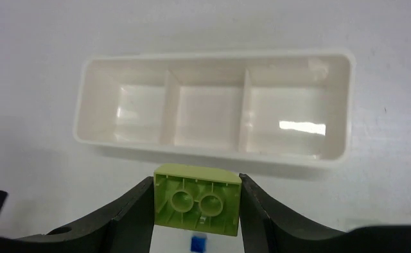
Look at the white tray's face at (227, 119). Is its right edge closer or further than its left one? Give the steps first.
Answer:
Normal (right, down, forward): [-0.31, -0.17, -0.93]
Result: Closer.
